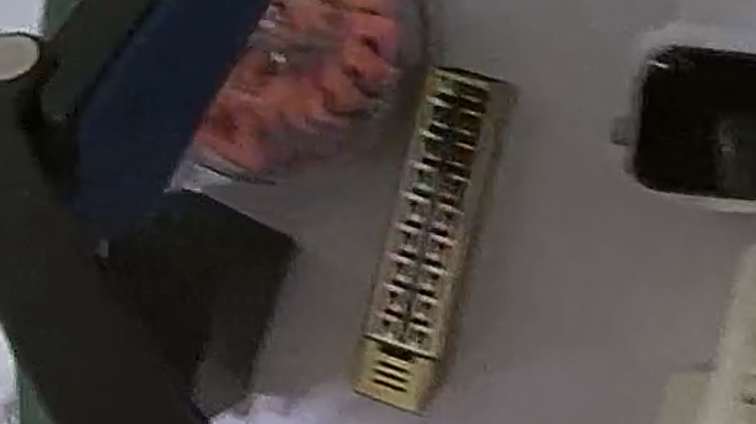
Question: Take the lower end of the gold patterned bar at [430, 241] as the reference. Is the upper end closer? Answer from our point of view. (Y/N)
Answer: Y

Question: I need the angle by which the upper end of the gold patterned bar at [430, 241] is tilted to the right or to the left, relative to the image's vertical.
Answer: 15 degrees to the right.

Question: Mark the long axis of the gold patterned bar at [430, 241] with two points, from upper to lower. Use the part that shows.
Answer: [475, 71] and [388, 407]

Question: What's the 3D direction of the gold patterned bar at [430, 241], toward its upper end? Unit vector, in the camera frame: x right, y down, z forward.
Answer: [0.26, -0.94, -0.23]

